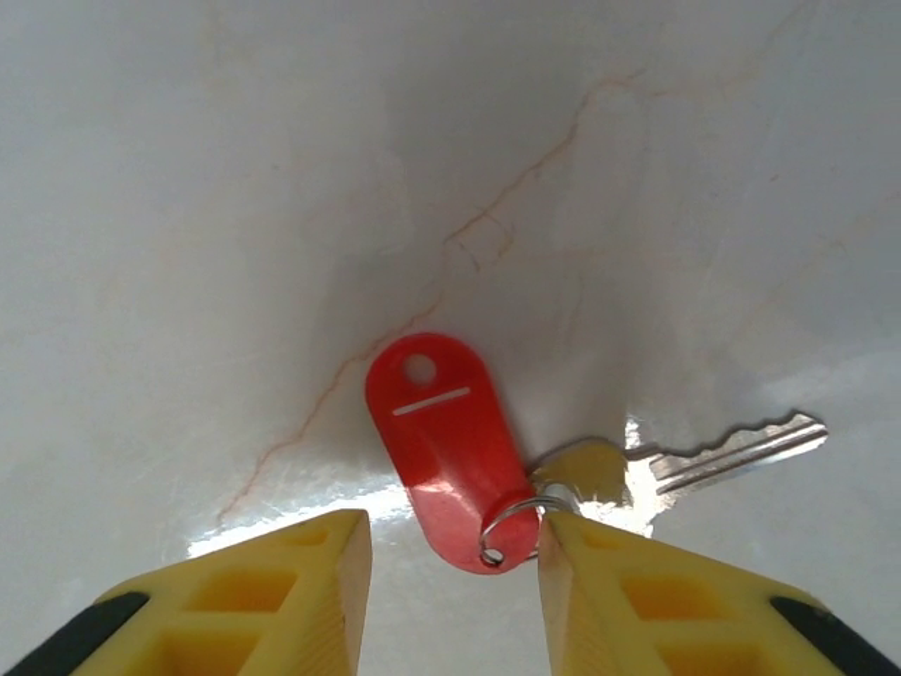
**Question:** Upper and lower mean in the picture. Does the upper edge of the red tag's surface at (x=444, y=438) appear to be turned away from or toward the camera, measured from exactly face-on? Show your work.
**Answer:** Normal (right, down, forward): [-0.06, 0.30, -0.95]
Result: Toward the camera

